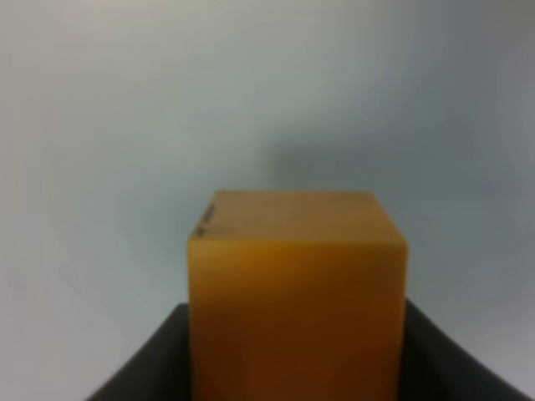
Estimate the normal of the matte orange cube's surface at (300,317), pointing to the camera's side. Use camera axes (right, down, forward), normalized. x=-0.01, y=0.22, z=-0.97
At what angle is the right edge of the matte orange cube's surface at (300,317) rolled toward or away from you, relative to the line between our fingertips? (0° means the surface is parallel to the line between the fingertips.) Toward me by 1 degree.
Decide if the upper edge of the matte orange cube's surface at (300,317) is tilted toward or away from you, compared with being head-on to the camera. Toward me.
